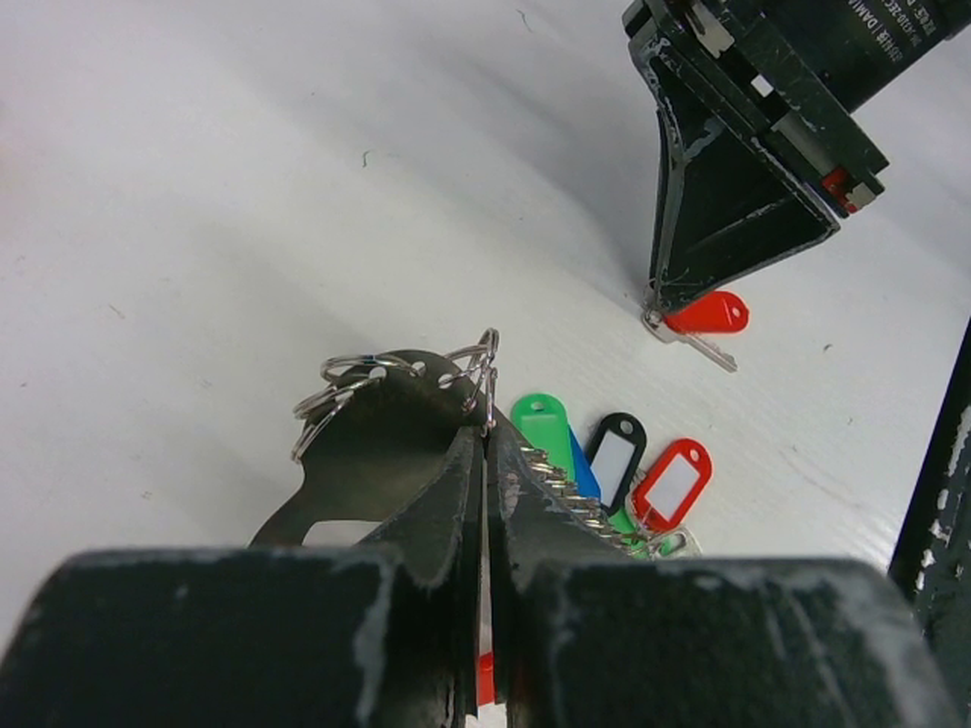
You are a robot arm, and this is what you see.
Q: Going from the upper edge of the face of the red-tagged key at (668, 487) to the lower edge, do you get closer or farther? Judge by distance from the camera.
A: closer
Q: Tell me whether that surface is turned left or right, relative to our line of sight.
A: right
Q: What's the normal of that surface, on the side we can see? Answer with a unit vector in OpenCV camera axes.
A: x=0.27, y=-0.40, z=-0.88
